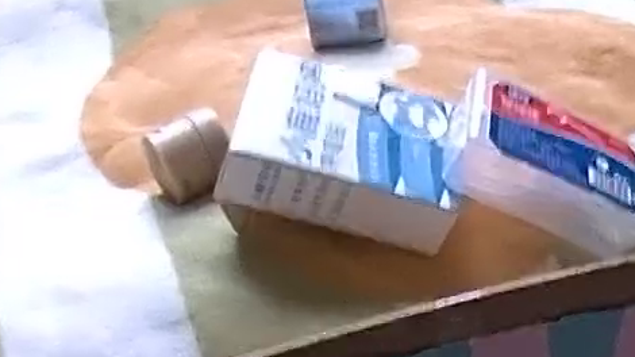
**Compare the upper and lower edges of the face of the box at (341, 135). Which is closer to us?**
lower

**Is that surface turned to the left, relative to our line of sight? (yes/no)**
no

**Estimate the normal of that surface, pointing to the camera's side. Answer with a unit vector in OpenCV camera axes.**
x=0.26, y=-0.69, z=-0.68

